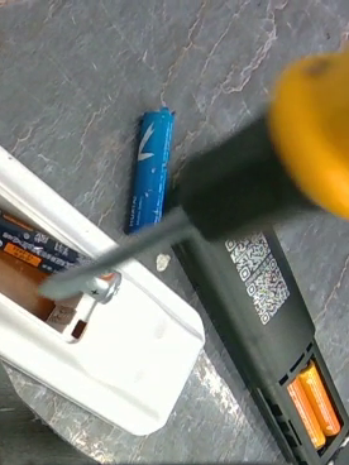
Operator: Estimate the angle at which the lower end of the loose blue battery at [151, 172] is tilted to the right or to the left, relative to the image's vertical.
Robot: to the left by 7 degrees
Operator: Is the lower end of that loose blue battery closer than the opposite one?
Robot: yes
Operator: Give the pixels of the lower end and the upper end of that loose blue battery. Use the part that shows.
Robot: [143, 234] and [158, 106]
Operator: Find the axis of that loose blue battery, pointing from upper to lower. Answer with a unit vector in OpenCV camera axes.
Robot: [-0.10, 0.99, -0.12]
